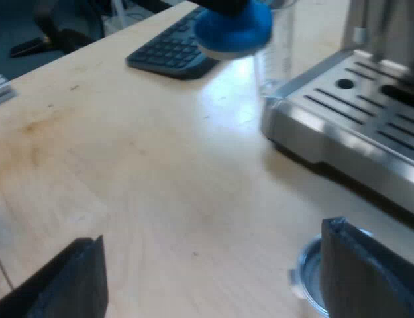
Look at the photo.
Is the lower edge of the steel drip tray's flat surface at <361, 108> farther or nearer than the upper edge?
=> nearer
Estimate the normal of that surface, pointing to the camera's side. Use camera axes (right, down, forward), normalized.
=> x=-0.13, y=-0.71, z=-0.69
